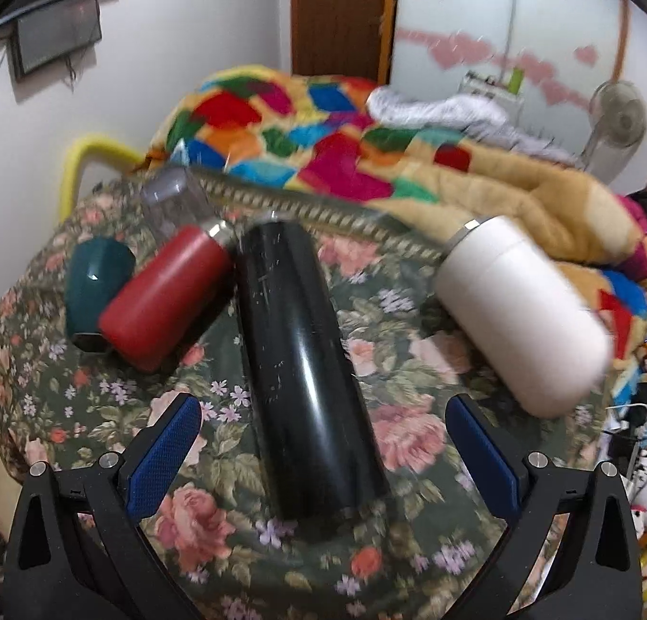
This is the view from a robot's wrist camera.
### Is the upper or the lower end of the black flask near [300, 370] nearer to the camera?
the lower end

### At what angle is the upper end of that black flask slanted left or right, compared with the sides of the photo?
left by 14 deg

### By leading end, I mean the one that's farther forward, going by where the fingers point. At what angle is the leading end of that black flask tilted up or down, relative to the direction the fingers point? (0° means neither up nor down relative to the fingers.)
up by 45 deg

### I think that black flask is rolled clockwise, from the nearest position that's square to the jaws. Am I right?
no

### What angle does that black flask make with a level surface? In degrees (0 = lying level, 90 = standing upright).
2 deg

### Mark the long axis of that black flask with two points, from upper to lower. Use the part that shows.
[267, 219] and [339, 519]

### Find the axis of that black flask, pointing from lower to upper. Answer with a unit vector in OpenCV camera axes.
x=-0.25, y=-0.83, z=0.50

